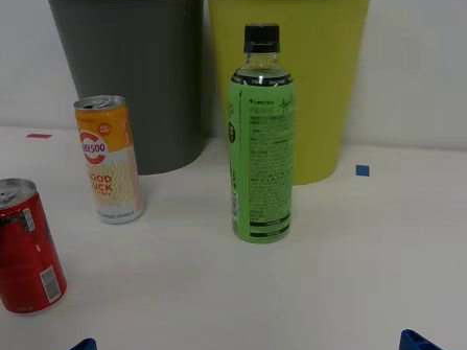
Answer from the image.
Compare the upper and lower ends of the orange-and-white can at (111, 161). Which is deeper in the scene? Lower
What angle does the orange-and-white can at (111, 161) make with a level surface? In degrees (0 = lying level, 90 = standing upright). 88°
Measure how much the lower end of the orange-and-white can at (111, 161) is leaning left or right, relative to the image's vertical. 9° right
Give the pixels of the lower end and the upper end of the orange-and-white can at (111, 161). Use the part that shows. (121, 223) and (100, 95)
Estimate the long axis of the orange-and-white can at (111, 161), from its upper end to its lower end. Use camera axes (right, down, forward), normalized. (0.00, 0.92, 0.40)
